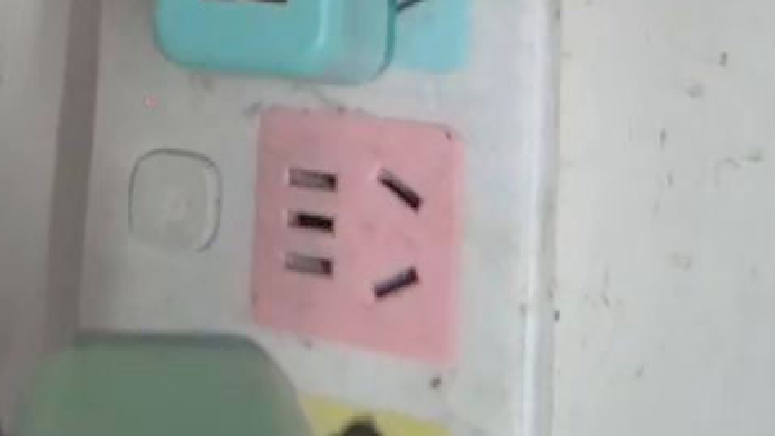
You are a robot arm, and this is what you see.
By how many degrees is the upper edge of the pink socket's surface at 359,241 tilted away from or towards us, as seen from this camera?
towards us by 9 deg
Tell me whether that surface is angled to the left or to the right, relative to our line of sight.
to the left
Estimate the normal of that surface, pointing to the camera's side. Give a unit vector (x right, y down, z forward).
x=-0.20, y=0.14, z=-0.97
